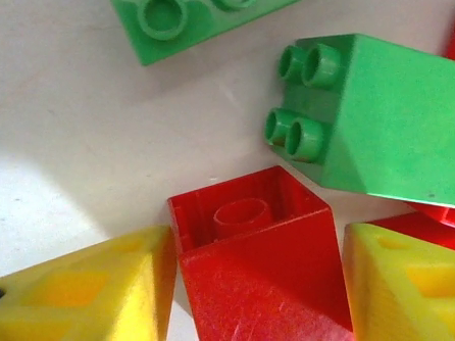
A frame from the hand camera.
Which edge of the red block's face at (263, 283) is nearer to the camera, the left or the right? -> The left edge
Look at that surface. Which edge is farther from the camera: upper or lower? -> The lower edge
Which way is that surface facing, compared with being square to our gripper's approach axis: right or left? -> Right
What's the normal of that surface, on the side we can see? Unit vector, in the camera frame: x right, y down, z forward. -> (0.17, 0.21, -0.96)
